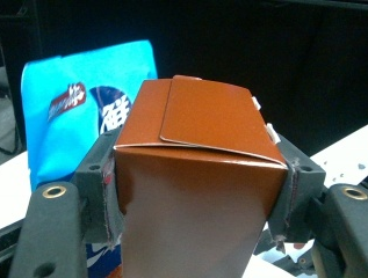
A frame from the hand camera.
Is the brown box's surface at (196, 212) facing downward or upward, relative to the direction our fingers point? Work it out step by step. Normal (right, down, forward): (0.00, 0.47, -0.88)
Fingers: (-0.07, -0.30, 0.95)
Result: Down.
